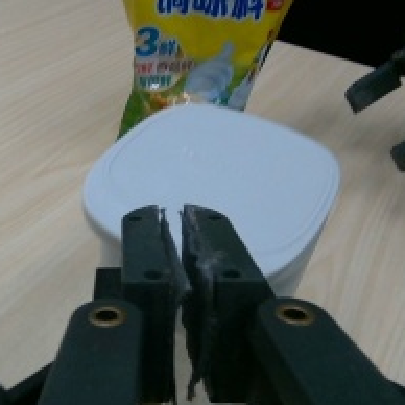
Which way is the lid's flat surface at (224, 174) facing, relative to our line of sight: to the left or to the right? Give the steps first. Normal (right, down, forward): x=0.13, y=-0.72, z=-0.68
Result: to the right
